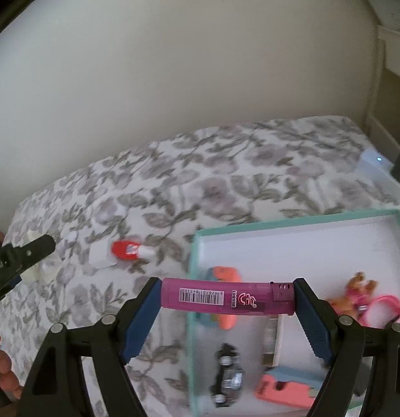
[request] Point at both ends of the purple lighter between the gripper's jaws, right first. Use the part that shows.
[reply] (295,300) and (158,291)
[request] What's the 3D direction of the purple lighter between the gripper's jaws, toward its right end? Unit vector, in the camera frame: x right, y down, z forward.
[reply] (0.97, 0.01, -0.23)
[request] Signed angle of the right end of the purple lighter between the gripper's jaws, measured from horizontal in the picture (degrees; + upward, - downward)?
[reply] -3
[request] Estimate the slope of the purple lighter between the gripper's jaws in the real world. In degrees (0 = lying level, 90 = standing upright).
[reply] 6°
